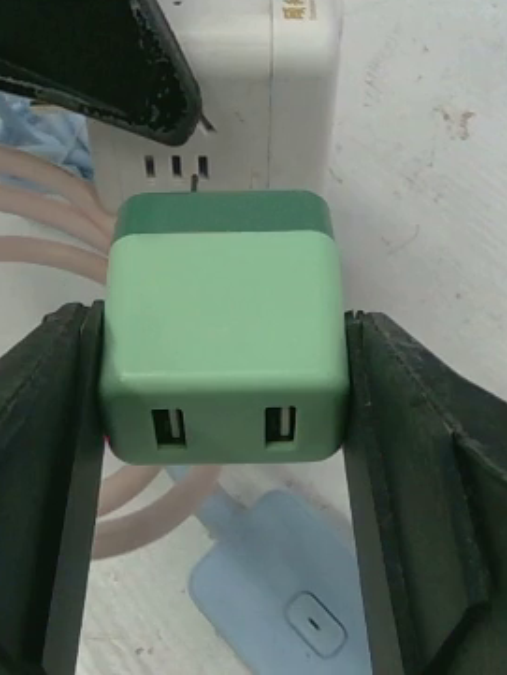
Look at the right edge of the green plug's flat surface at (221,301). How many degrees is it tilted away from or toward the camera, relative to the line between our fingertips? Toward by 1°
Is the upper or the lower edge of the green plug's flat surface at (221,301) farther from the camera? Upper
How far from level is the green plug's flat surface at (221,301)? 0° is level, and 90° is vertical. 13°
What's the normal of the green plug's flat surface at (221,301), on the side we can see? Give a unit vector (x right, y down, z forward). (0.01, -0.46, -0.89)
